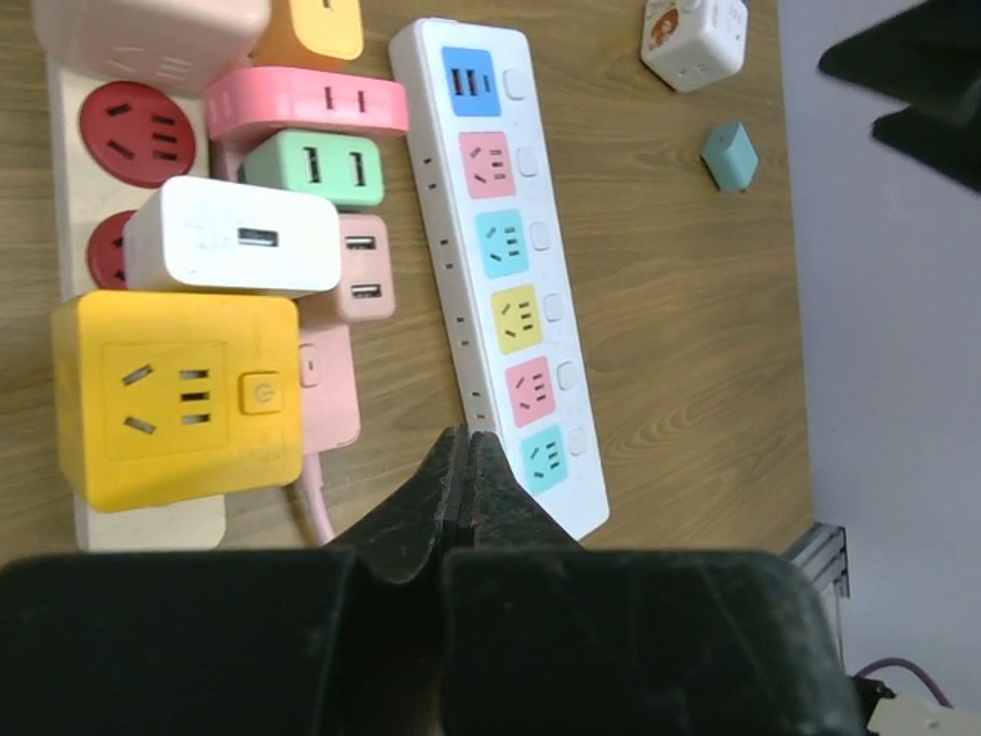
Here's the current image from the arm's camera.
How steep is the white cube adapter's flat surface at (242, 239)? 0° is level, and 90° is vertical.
1 degree.
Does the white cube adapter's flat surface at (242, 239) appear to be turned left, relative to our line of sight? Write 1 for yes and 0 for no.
0
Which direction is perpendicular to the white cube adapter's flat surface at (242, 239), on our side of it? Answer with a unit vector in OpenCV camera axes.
x=0.65, y=-0.02, z=-0.76
